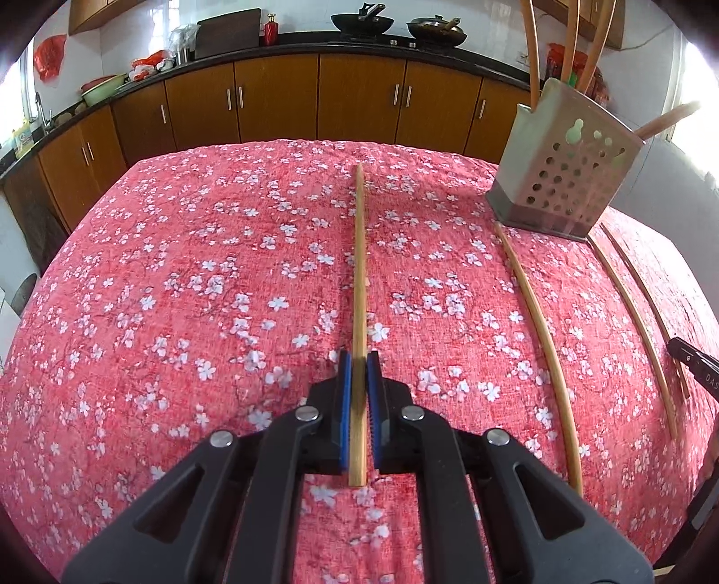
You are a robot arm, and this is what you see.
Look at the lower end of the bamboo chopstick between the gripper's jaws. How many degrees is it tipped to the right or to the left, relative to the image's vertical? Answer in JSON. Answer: {"direction": "none", "degrees": 0}
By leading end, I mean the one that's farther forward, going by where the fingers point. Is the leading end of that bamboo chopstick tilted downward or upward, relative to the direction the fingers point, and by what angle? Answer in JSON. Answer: {"direction": "up", "degrees": 36}
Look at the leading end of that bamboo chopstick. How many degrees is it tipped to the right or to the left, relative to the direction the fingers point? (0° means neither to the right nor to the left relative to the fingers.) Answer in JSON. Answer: {"direction": "right", "degrees": 1}
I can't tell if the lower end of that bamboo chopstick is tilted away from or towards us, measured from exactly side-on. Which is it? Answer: Towards.
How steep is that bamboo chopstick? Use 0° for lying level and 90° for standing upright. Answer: 0 deg.
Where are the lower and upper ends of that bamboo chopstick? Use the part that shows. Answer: x=357, y=486 and x=360, y=162
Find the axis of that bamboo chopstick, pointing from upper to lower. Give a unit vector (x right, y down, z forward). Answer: [-0.01, 0.78, -0.63]
